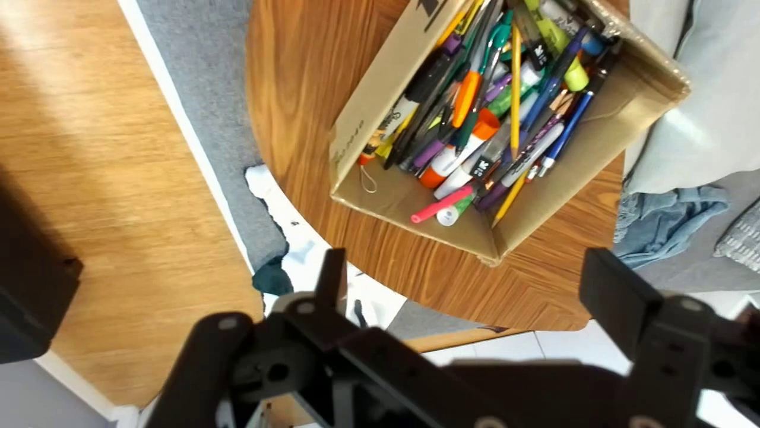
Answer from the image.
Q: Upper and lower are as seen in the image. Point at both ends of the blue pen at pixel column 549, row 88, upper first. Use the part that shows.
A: column 586, row 26 and column 516, row 142
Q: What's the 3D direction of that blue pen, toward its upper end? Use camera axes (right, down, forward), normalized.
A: x=0.11, y=-0.49, z=-0.86
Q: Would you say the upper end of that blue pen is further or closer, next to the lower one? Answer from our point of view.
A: closer
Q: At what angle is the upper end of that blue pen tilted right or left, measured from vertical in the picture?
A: 31° right
